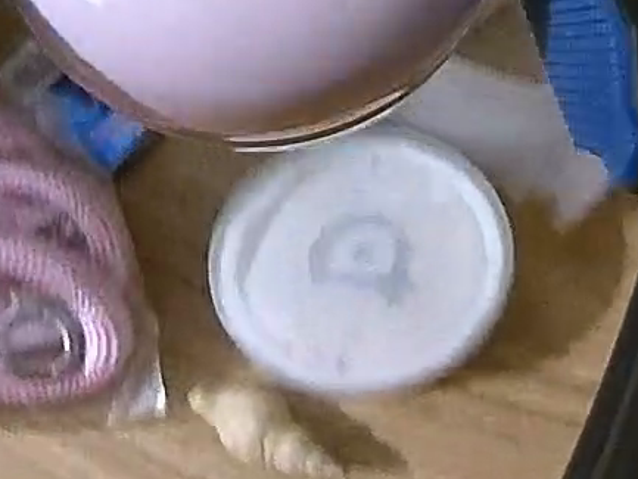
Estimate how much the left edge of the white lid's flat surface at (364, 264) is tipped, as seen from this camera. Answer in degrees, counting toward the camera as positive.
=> -3
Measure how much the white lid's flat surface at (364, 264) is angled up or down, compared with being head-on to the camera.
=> 8° up
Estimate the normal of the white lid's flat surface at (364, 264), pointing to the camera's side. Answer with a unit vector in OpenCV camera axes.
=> x=-0.10, y=-0.18, z=-0.98
